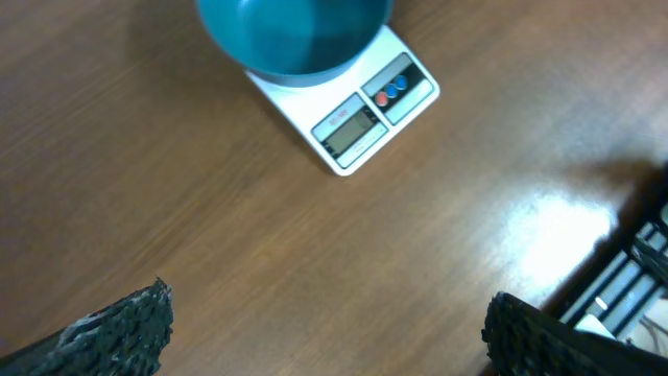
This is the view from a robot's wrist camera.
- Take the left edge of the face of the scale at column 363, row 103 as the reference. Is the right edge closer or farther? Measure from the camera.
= farther
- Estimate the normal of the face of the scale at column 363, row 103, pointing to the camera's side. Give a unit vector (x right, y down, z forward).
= x=0.13, y=-0.06, z=-0.99
